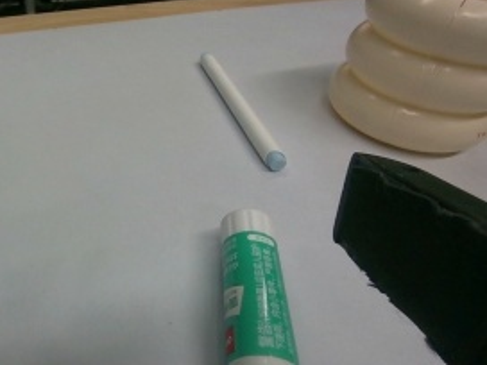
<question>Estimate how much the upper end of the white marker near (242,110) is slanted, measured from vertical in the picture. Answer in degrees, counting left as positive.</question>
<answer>34</answer>
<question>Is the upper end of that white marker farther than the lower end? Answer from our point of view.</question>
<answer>Yes.</answer>
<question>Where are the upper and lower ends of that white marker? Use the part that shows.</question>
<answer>(203,54) and (281,168)</answer>
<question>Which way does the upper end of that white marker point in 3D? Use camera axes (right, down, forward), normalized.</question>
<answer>x=-0.35, y=-0.69, z=0.63</answer>
